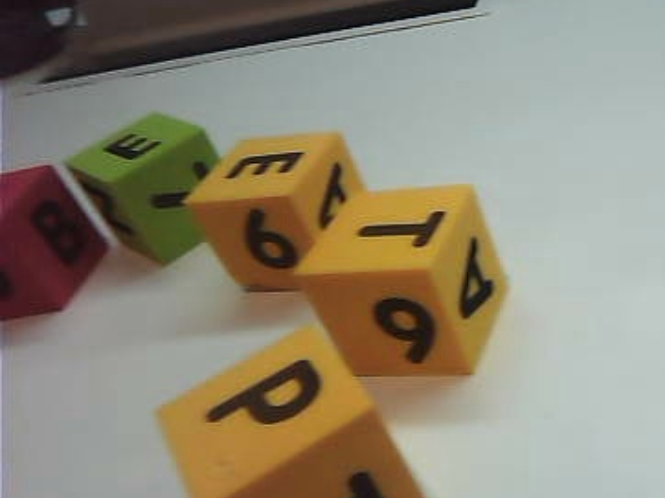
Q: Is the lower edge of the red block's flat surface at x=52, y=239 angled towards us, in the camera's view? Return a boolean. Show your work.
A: Normal (right, down, forward): [0.89, -0.17, -0.42]
Result: True
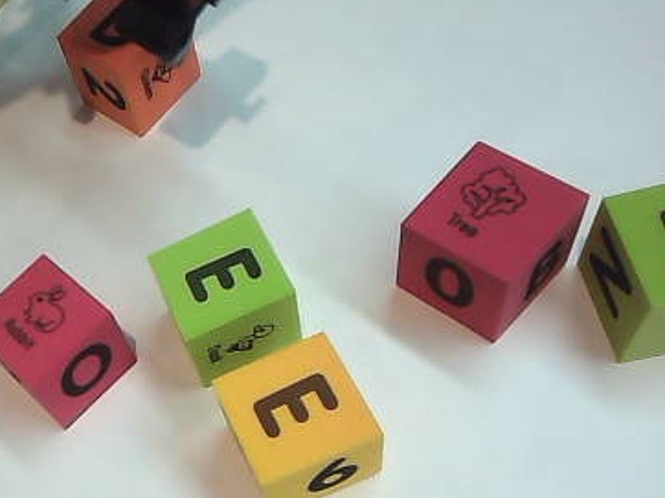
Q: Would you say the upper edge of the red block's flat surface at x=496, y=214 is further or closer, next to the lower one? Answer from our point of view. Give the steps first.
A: Normal (right, down, forward): [-0.06, -0.53, -0.84]
Result: Further
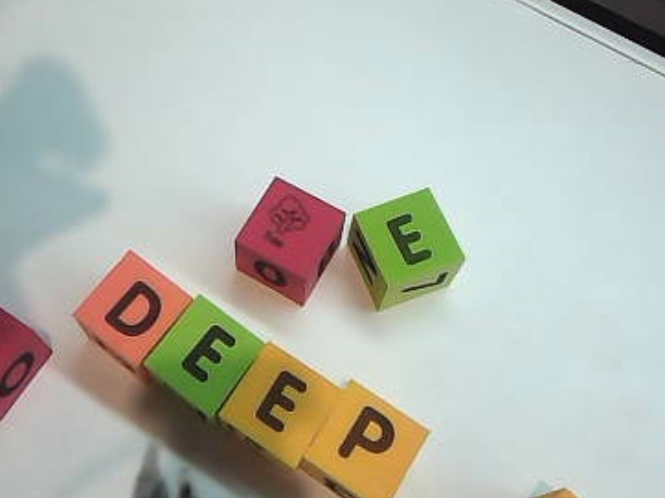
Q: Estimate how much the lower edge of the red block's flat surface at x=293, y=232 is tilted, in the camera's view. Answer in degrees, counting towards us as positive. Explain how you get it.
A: Normal (right, down, forward): [0.08, -0.35, -0.93]
Result: 22
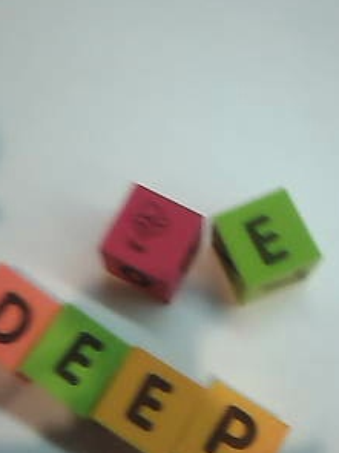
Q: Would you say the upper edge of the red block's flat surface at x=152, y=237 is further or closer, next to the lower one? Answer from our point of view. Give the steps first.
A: Normal (right, down, forward): [-0.02, -0.32, -0.95]
Result: Further
